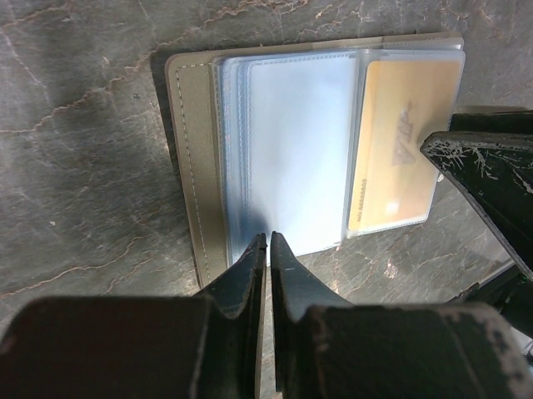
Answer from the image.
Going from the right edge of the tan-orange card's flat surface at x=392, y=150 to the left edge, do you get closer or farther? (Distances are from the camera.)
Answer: Closer.
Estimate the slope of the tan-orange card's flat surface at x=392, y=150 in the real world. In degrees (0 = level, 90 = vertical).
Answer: 12 degrees.
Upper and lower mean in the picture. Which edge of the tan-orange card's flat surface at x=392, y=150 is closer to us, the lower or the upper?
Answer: The upper edge.
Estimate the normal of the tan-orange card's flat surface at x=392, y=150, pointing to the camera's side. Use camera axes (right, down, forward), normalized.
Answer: [0.34, 0.41, -0.85]
